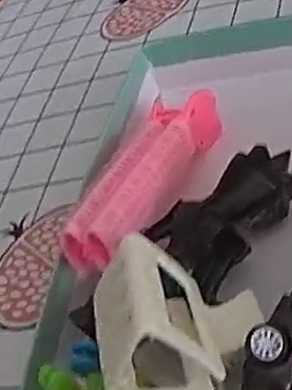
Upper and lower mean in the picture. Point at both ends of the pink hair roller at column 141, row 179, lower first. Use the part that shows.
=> column 68, row 264 and column 218, row 96
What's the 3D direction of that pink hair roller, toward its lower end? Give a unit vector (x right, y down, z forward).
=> x=-0.46, y=0.53, z=-0.71
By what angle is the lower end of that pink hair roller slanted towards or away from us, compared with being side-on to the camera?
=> 48° towards us
